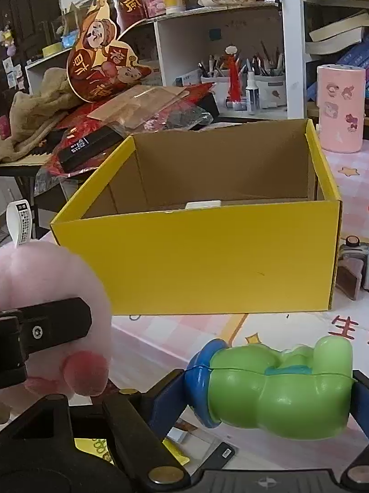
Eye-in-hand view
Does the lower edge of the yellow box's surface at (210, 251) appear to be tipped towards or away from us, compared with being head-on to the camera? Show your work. Normal (right, down, forward): [-0.20, 0.62, -0.76]
Result: Away.
